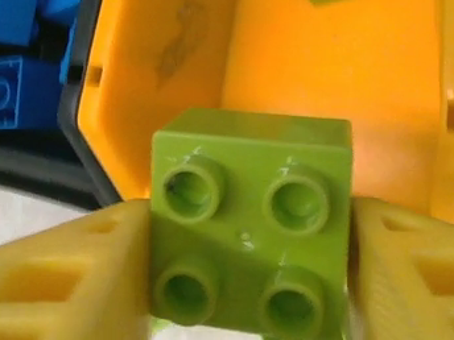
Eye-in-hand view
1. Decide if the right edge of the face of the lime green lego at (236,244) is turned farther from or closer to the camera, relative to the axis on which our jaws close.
Closer
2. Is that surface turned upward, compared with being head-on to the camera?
No
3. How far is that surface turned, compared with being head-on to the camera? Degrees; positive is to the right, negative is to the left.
-11
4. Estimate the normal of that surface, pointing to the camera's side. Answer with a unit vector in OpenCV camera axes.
[-0.20, 0.31, -0.93]
